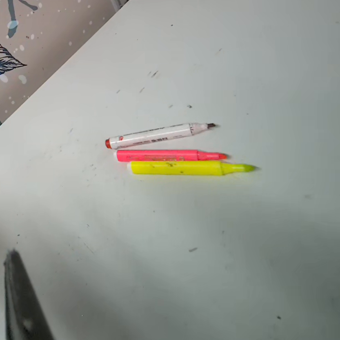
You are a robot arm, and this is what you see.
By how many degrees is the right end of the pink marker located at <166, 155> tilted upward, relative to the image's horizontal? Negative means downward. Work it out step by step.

Ends: right <227, 155>; left <116, 155>
Result: 0

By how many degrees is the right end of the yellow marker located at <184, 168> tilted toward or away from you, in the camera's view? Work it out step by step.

Ends: right <254, 169>; left <128, 167>
Axis, left to right (right, down, forward): [0.98, -0.04, -0.18]
Result: Toward by 9°

